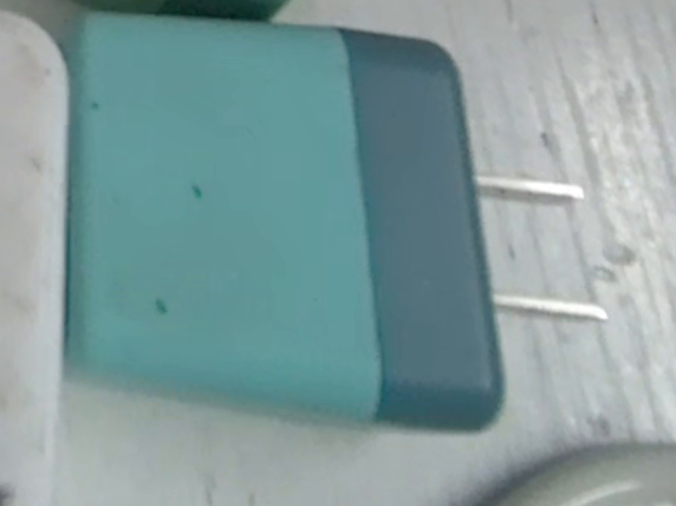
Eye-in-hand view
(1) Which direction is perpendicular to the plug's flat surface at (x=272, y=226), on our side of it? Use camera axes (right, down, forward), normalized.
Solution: (0.33, -0.14, -0.93)
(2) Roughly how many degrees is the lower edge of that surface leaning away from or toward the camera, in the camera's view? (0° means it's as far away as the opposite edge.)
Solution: Toward the camera by 9 deg.
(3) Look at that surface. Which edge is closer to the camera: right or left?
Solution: The left edge.
